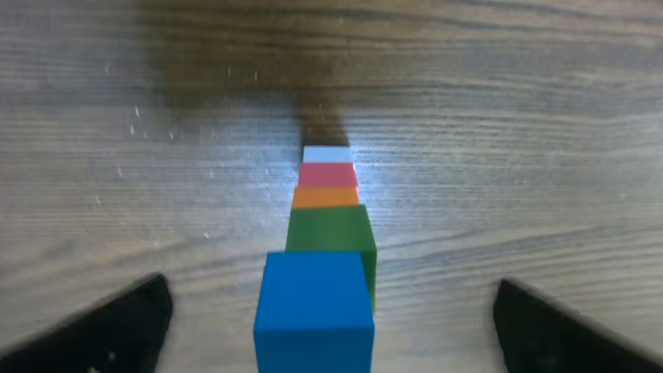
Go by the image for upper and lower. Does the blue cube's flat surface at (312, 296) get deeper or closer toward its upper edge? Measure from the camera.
Deeper.
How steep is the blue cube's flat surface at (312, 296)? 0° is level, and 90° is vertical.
88 degrees.
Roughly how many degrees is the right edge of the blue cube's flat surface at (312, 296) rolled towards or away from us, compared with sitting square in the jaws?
1 degree towards us.
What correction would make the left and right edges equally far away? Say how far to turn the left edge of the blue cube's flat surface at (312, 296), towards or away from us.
Turn it 2 degrees towards us.
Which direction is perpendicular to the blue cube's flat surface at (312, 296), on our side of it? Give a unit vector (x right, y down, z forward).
x=0.01, y=-0.89, z=-0.46
